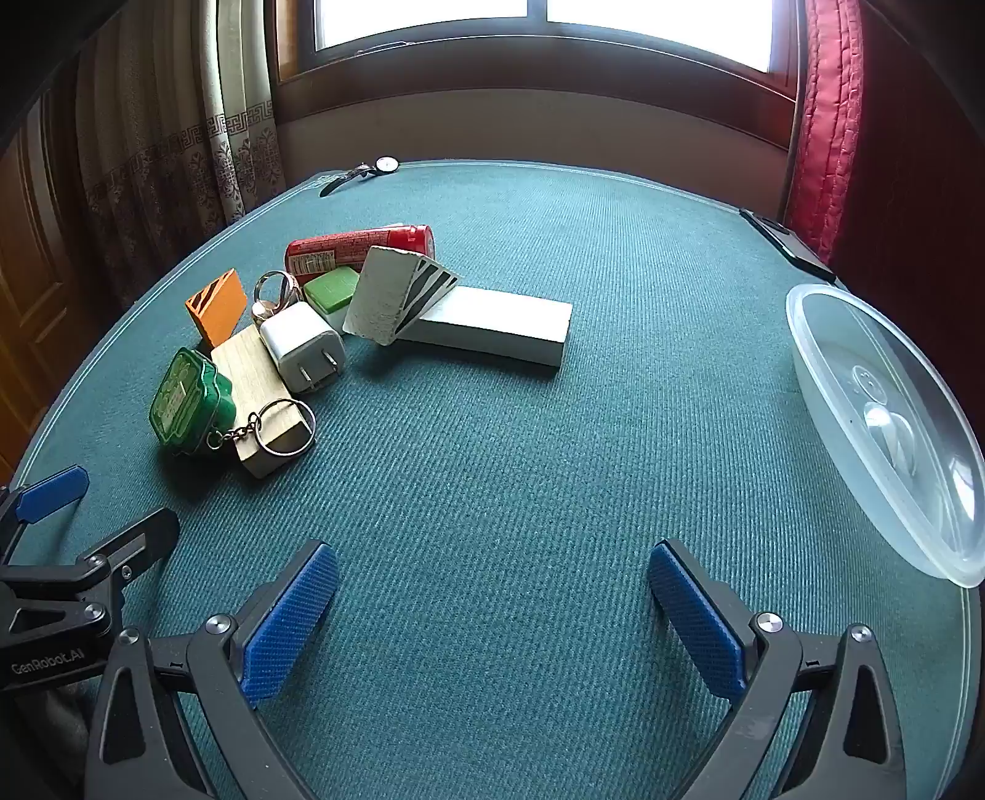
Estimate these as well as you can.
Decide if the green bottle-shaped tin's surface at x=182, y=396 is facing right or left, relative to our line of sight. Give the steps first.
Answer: Normal (right, down, forward): (-0.28, -0.41, -0.87)
Result: left
